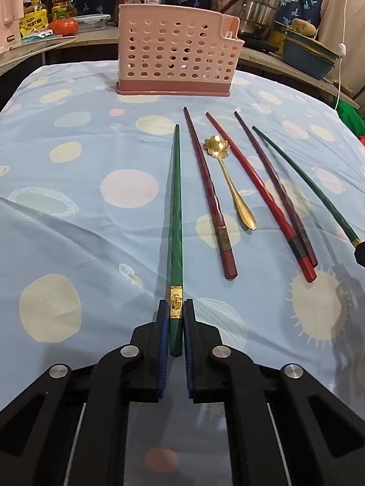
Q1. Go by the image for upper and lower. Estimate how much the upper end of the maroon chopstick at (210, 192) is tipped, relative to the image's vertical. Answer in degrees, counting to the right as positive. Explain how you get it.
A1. Ends: upper (184, 107); lower (231, 279)
Result: -15

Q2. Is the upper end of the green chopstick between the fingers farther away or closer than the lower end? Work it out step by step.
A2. Ends: upper (176, 124); lower (175, 356)
Axis, lower to upper (right, down, forward): x=-0.01, y=-0.80, z=0.60
Result: farther away

